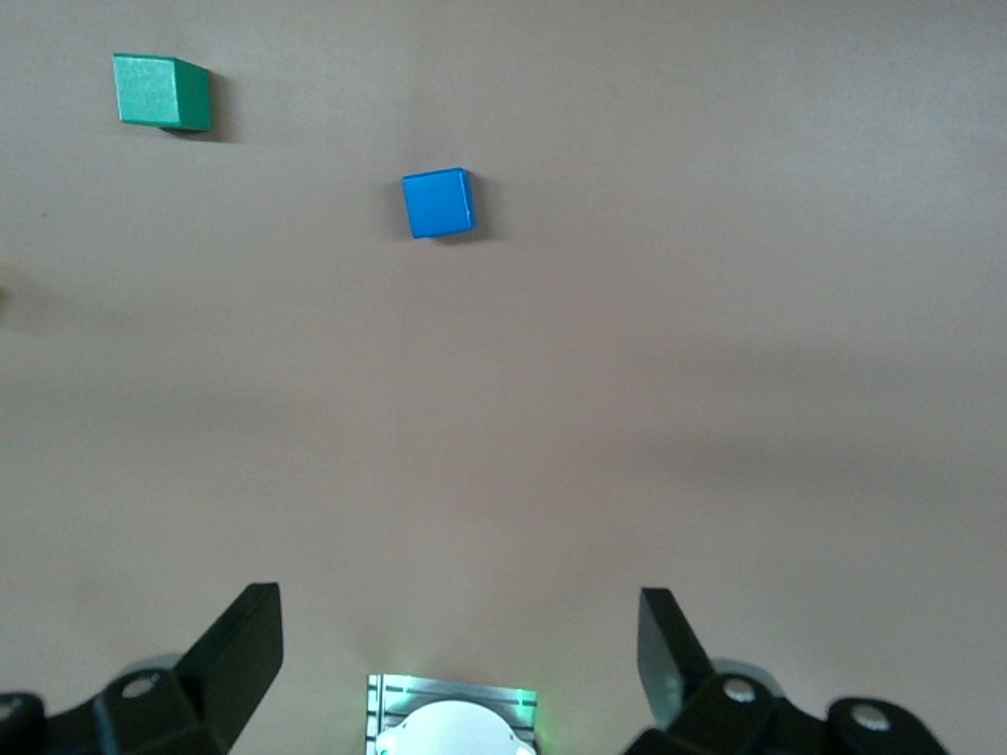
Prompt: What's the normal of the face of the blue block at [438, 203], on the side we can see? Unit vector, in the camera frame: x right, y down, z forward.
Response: [-0.08, 0.31, -0.95]

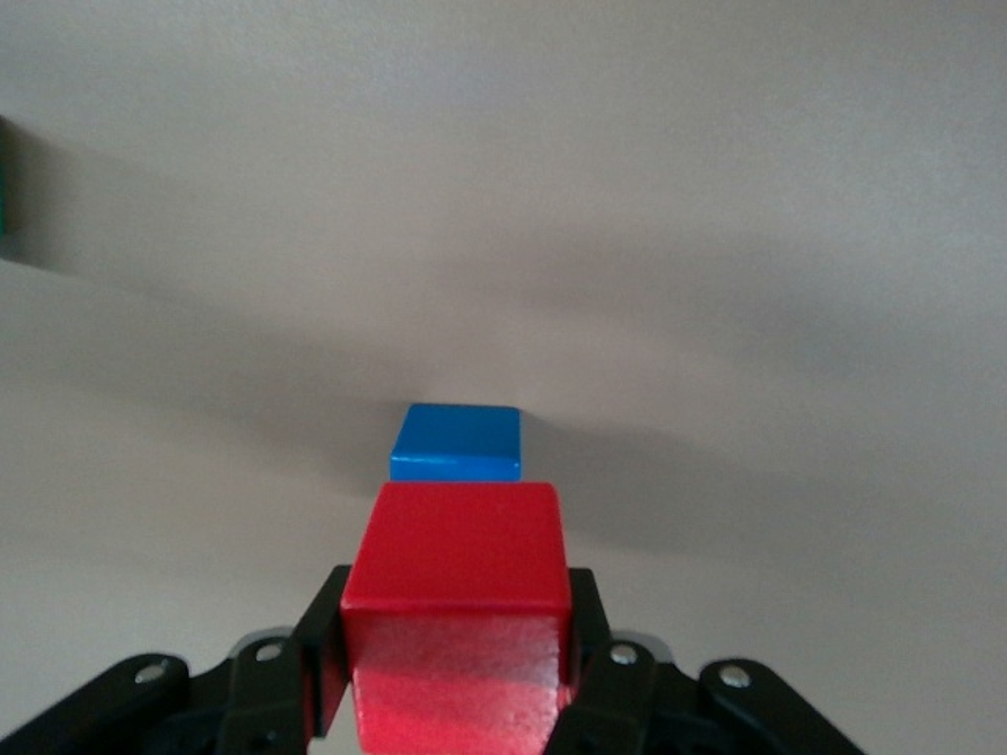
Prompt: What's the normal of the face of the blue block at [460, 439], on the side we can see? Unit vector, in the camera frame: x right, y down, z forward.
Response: [0.04, -0.91, -0.40]

